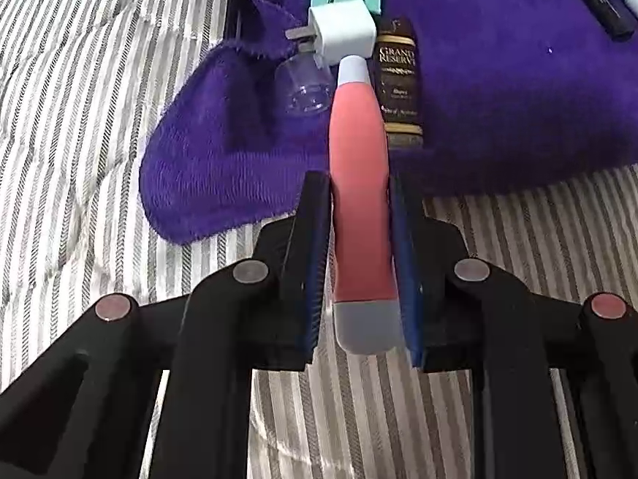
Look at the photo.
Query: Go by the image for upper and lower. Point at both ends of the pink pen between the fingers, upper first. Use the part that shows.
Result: (353, 55) and (369, 354)
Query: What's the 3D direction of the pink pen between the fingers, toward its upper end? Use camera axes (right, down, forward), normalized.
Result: x=-0.02, y=-0.98, z=0.18
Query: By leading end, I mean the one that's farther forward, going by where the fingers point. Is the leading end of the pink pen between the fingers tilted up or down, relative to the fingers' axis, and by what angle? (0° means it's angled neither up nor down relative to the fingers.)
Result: Up by 42°.
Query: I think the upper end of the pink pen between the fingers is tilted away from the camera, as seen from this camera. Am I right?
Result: Yes.
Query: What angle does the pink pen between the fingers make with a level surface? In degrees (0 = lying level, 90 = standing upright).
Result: 6°.
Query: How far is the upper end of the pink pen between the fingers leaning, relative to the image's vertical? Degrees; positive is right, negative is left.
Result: -3
